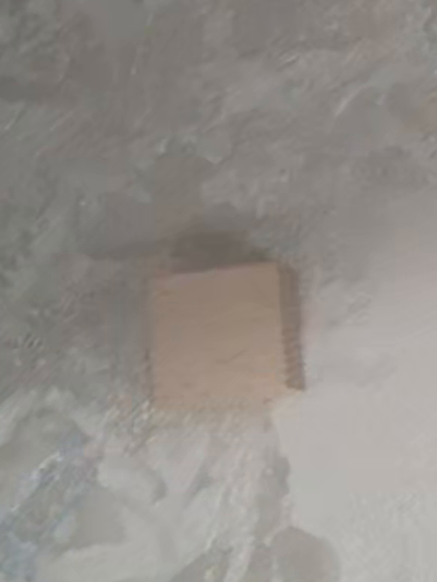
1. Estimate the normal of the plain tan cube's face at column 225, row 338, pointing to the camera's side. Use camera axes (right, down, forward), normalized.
x=-0.29, y=-0.11, z=-0.95
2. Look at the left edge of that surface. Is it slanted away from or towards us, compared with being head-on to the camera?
away
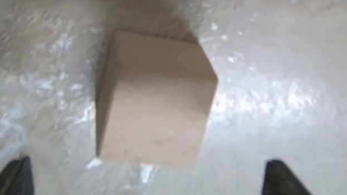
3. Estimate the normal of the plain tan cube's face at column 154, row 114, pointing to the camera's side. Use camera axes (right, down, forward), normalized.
x=0.18, y=0.58, z=-0.80
